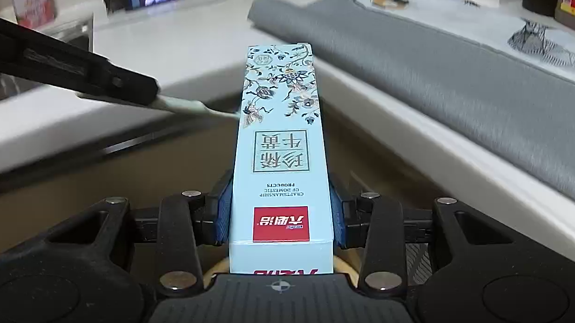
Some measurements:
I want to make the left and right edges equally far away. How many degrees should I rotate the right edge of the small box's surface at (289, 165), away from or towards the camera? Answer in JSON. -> {"turn": "away", "degrees": 2}
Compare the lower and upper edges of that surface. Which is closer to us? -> Lower
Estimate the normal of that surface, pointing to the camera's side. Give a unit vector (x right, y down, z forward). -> x=-0.04, y=-0.62, z=-0.78
